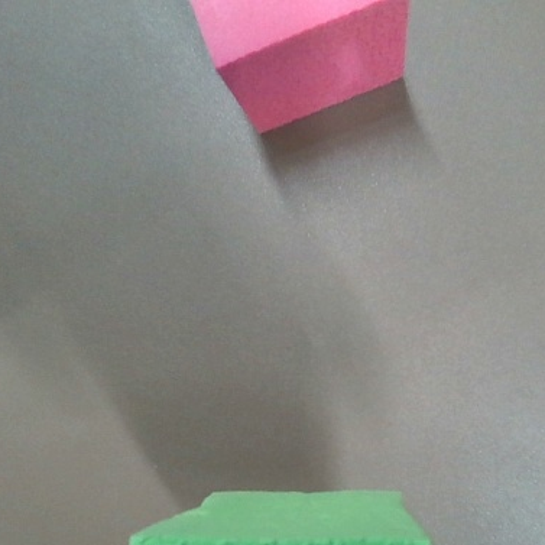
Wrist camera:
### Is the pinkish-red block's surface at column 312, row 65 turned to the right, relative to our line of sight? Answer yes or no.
yes

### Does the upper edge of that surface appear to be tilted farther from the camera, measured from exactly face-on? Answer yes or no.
no

